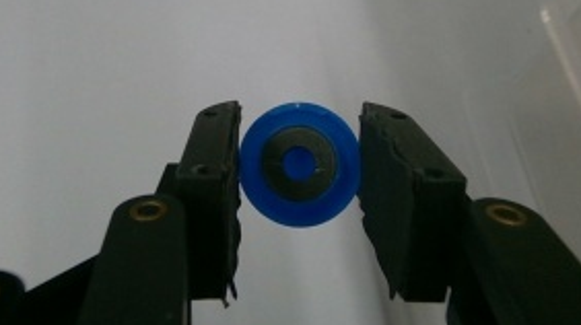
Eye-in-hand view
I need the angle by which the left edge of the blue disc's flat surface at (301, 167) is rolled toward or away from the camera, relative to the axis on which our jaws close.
Away by 3°
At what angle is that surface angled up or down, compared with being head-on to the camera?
Down by 2°
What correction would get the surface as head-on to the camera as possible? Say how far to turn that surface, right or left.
Turn it left by 3°
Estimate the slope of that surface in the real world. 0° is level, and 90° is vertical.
13°
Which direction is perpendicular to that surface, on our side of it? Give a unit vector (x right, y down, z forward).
x=0.03, y=0.02, z=-1.00
